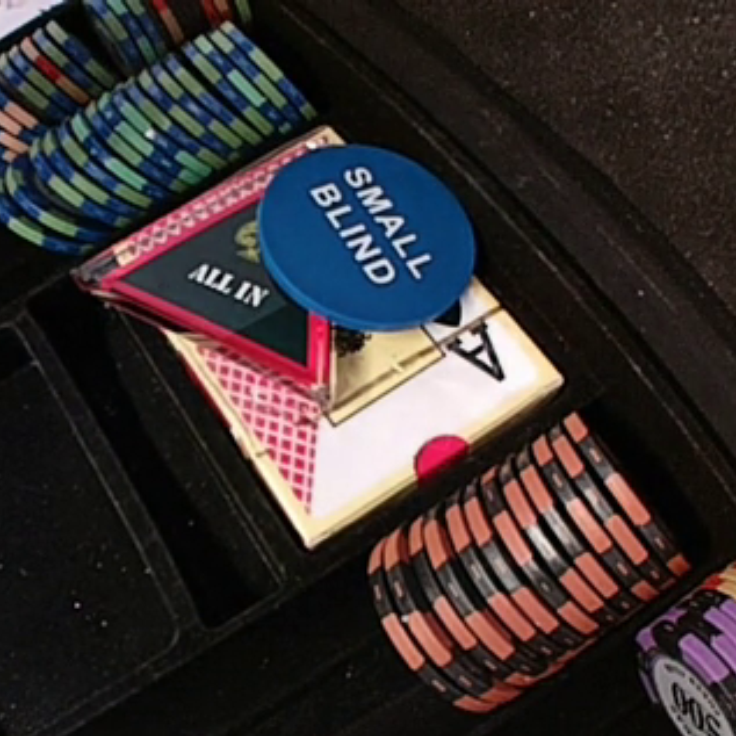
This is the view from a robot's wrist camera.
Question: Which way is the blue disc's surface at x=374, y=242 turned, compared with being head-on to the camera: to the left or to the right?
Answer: to the right

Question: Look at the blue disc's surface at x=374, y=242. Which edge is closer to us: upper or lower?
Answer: the lower edge

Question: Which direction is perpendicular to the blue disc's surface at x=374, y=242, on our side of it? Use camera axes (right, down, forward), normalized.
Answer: [0.23, -0.42, -0.88]

